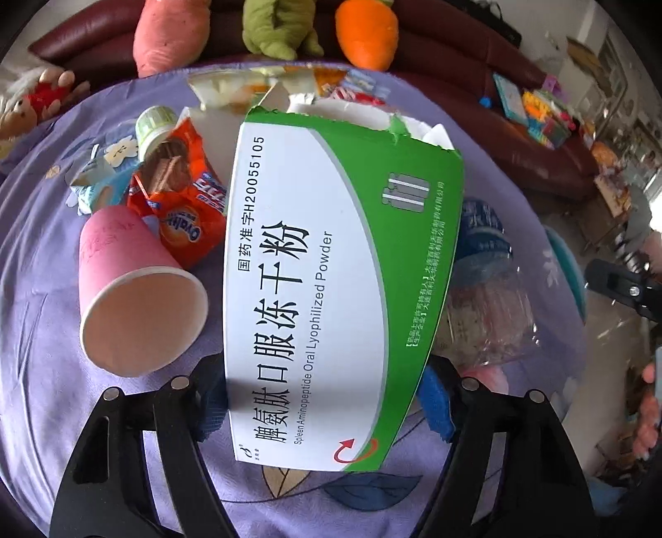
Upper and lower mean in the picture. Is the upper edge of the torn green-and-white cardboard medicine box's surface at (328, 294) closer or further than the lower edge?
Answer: closer
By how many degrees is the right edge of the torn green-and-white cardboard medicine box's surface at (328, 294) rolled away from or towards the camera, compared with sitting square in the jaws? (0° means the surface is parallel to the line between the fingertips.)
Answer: away by 3 degrees
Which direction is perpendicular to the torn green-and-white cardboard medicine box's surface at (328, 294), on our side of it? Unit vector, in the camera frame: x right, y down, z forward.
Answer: x=0.09, y=0.21, z=-0.97
